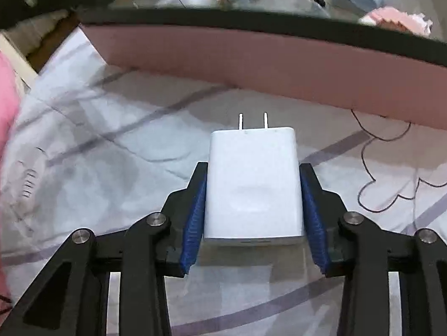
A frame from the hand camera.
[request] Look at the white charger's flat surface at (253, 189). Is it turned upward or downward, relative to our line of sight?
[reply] up
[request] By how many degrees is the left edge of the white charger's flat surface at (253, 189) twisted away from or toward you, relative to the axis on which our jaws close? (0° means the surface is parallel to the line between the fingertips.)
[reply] away by 4 deg
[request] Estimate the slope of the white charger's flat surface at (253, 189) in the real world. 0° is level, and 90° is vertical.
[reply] 5 deg
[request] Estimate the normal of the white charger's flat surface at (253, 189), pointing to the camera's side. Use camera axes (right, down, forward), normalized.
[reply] x=-0.16, y=-0.41, z=-0.90
